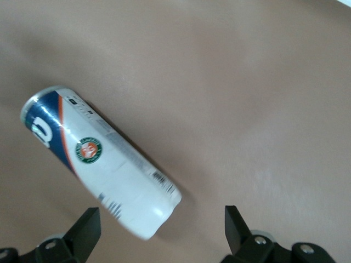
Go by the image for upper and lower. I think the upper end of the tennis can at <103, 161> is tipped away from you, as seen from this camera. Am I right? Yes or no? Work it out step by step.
Ends: upper <36, 93>; lower <164, 222>
Axis, lower to upper (right, down, forward): (-0.73, -0.66, 0.15)
Result: Yes
